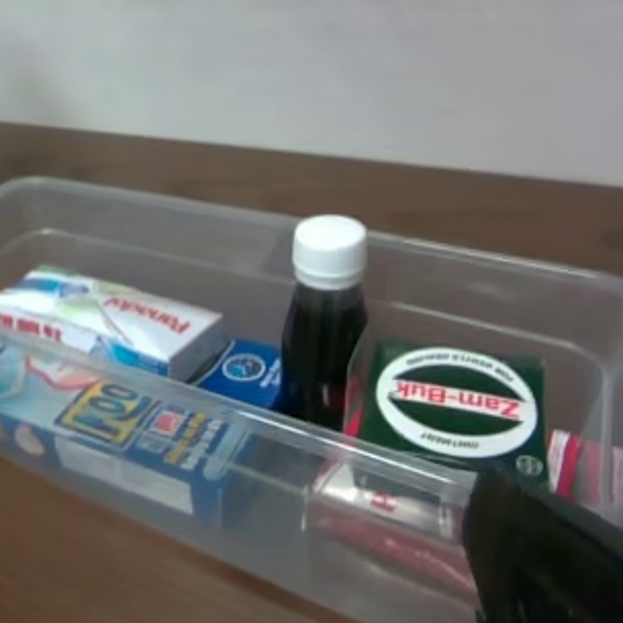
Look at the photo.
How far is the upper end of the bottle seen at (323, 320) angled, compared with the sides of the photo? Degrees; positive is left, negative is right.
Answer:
-9
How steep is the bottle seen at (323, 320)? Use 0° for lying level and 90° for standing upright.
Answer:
80°
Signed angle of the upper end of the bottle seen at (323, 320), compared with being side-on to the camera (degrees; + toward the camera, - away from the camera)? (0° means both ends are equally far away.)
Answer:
28
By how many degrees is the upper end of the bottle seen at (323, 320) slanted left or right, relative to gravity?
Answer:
5° right
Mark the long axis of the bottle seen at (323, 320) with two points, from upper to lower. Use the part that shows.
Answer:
(338, 216) and (307, 424)
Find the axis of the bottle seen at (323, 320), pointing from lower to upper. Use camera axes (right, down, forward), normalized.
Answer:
(0.13, -0.89, -0.45)
